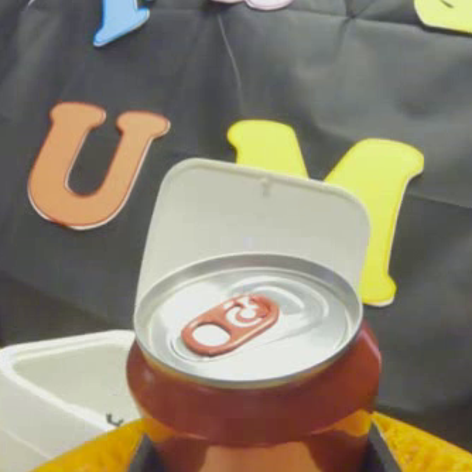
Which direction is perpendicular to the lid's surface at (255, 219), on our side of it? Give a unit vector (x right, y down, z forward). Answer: [-0.35, 0.10, -0.93]
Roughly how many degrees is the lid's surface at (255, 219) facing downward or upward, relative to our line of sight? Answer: 4° downward
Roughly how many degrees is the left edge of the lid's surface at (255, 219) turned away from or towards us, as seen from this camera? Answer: 18° away from us
